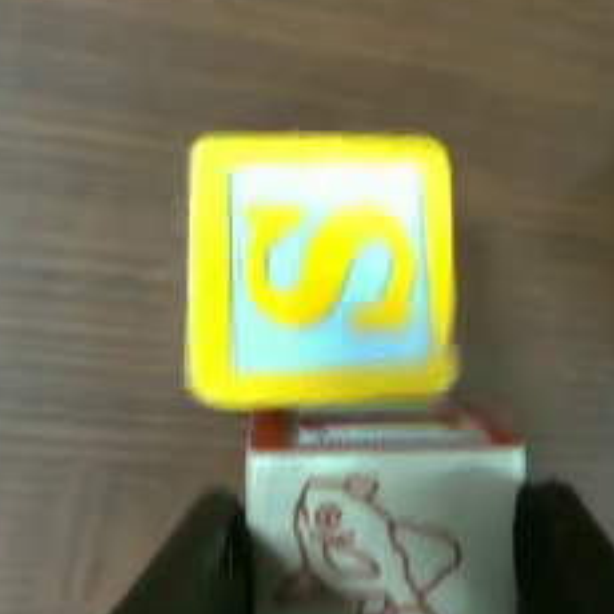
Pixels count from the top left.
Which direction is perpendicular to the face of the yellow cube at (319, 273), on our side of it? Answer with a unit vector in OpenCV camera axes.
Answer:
x=0.07, y=0.01, z=-1.00
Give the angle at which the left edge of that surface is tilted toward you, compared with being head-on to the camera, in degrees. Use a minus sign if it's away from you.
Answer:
5
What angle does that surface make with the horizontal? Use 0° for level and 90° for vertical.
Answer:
5 degrees.
